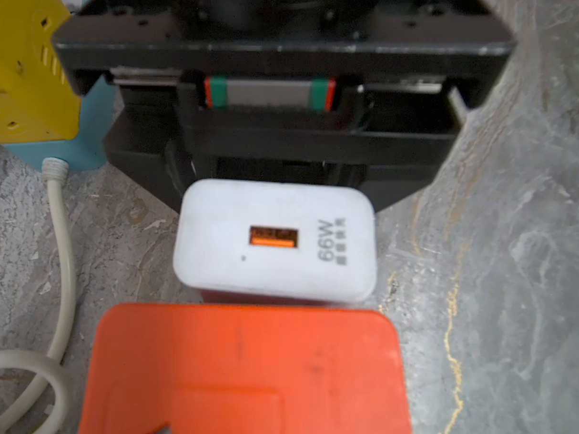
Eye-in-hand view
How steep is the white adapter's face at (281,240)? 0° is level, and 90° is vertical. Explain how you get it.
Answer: Normal (right, down, forward): x=0.07, y=-0.34, z=-0.94
Up: x=0.07, y=-0.27, z=-0.96
Result: 4°.
